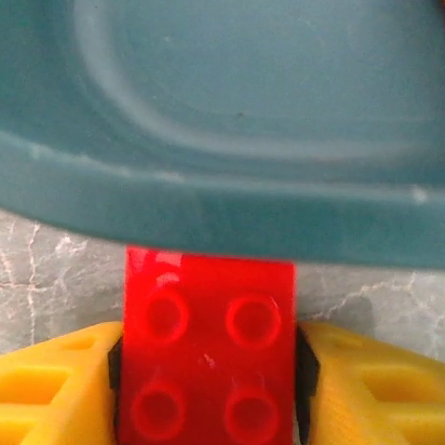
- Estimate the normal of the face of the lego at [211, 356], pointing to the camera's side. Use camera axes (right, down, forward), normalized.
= [0.05, 0.03, -1.00]
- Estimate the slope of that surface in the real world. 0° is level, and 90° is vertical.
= 5 degrees.
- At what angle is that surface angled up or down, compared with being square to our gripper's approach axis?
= 30 degrees up.
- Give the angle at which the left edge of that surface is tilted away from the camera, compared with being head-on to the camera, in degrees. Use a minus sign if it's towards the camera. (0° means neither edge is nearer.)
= -1
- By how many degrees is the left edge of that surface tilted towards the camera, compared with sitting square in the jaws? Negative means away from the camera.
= 1
